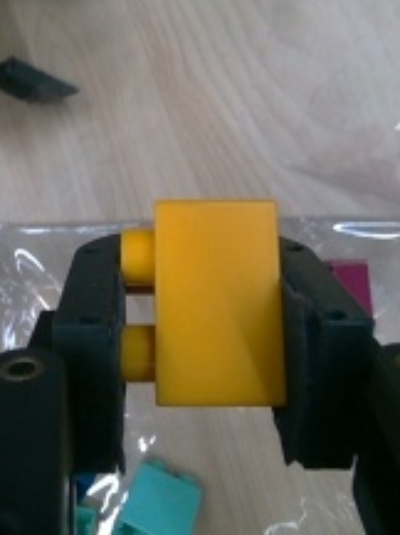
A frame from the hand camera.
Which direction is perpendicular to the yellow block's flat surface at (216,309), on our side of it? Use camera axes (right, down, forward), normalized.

(0.05, -0.16, -0.99)

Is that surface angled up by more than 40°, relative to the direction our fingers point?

No

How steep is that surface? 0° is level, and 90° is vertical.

4°

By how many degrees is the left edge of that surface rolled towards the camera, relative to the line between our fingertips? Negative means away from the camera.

-3

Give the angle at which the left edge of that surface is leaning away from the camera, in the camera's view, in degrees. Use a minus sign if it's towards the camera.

-5

